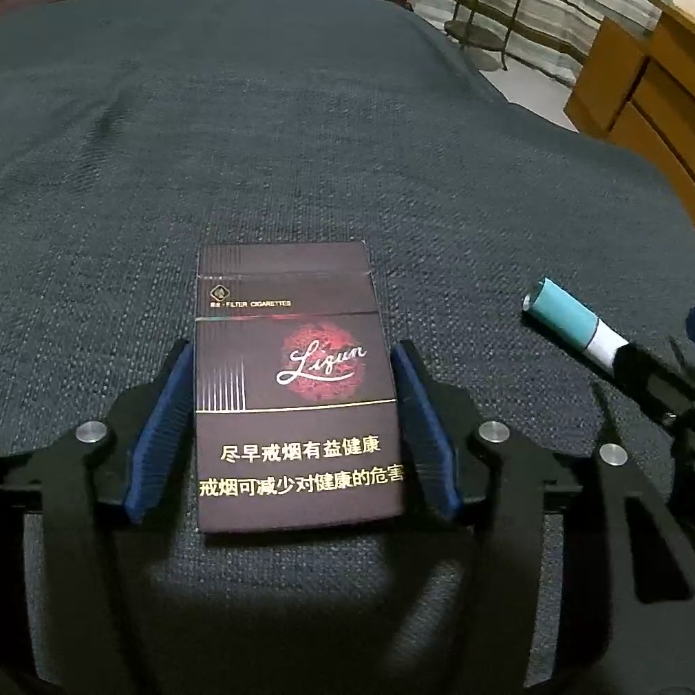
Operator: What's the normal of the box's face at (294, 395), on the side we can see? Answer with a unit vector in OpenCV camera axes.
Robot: x=0.16, y=-0.46, z=-0.87
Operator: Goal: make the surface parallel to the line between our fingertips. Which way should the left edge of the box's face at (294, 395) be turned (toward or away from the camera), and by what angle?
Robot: turn it 3° away from the camera
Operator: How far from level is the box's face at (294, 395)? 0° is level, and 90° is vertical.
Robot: 3°
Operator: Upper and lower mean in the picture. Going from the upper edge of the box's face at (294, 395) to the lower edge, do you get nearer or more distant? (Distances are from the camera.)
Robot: nearer
